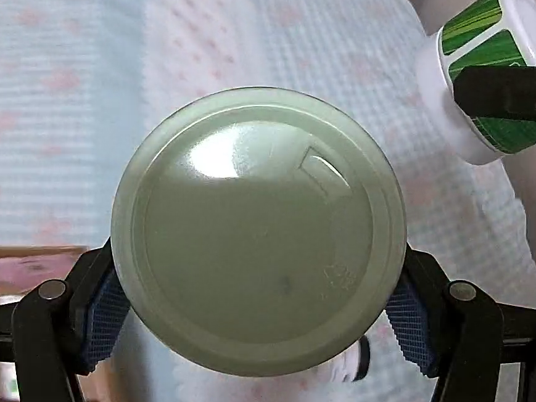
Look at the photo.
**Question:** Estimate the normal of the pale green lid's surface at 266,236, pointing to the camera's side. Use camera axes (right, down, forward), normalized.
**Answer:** (0.07, -0.09, -0.99)

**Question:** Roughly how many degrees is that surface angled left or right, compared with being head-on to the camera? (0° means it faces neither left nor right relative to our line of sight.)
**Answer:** 4° right

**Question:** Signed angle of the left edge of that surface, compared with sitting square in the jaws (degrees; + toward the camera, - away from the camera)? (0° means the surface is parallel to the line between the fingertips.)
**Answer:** 2

